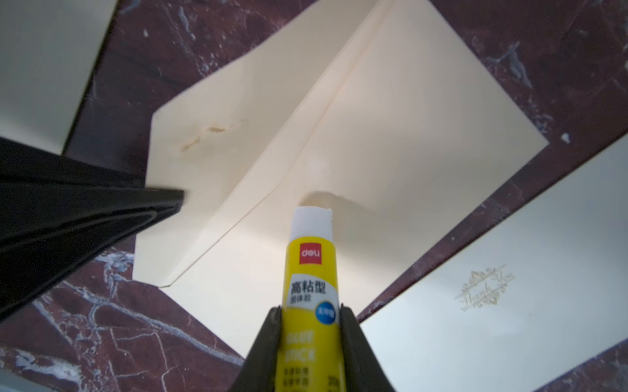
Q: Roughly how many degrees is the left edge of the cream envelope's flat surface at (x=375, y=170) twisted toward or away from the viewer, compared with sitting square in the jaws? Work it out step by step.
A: Normal (right, down, forward): (-0.03, 0.22, -0.97)
Line between the fingertips: (1.00, 0.01, 0.02)
Result: 3 degrees away
